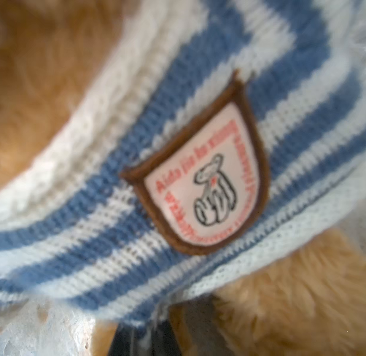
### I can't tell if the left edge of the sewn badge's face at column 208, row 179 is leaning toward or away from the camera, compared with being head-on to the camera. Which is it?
toward

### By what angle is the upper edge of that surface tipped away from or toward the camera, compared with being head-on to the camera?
toward by 20 degrees

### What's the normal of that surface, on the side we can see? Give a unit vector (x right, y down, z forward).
(0.37, 0.29, -0.88)

